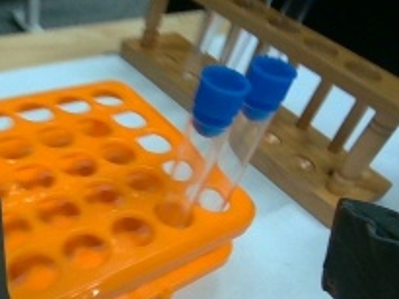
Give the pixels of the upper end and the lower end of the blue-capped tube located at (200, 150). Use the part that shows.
(231, 69) and (172, 226)

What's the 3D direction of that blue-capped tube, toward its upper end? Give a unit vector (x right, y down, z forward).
x=0.25, y=-0.70, z=-0.67

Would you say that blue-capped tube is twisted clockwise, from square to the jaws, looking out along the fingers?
yes

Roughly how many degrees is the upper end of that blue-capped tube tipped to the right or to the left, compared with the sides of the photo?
20 degrees right

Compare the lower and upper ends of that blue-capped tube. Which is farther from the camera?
lower

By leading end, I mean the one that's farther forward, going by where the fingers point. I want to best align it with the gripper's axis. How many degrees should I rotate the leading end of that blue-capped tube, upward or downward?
turn it 55 degrees up

